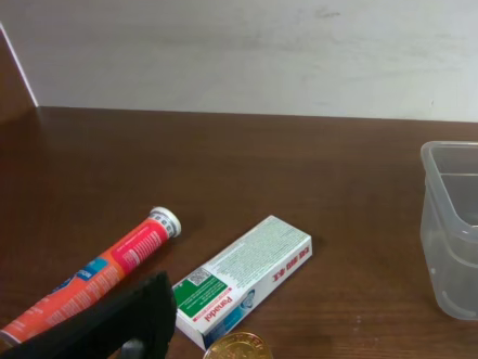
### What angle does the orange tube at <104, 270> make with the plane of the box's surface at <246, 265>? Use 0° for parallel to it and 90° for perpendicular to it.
2 degrees

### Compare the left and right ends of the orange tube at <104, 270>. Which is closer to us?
The left end

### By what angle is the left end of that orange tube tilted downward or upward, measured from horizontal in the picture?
Downward by 39 degrees

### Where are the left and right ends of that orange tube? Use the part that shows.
<10, 345> and <173, 214>

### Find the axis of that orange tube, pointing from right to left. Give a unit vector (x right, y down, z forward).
x=-0.56, y=0.52, z=-0.64

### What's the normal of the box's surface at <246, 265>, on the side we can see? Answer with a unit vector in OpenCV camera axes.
x=-0.10, y=-0.84, z=-0.53

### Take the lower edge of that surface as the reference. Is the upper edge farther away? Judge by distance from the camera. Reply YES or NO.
YES

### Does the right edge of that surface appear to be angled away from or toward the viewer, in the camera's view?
Toward the viewer

